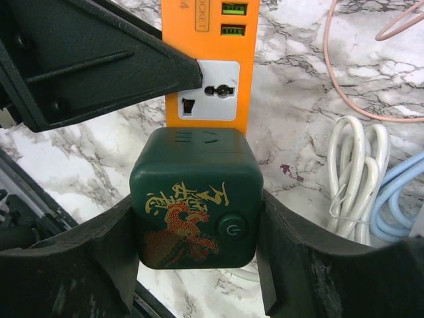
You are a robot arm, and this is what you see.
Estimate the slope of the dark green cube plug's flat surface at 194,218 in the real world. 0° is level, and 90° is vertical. 38°.
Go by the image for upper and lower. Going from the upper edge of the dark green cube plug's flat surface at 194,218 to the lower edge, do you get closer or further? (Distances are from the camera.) Further.
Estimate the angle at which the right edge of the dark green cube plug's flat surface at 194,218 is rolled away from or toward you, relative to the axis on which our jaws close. Away from me by 3°.
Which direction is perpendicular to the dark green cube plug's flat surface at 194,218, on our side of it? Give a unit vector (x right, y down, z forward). x=0.04, y=0.39, z=-0.92
